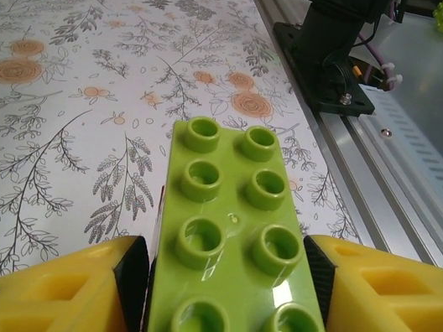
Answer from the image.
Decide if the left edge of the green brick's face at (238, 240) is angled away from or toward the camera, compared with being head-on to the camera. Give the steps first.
Normal (right, down, forward): [0.24, -0.64, -0.73]
Result: toward the camera
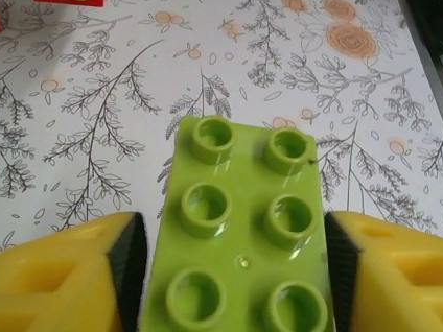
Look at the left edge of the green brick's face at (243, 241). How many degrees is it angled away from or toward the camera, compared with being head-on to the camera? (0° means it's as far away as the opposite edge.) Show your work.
Normal (right, down, forward): [0.16, -0.50, -0.85]
Result: 13° toward the camera
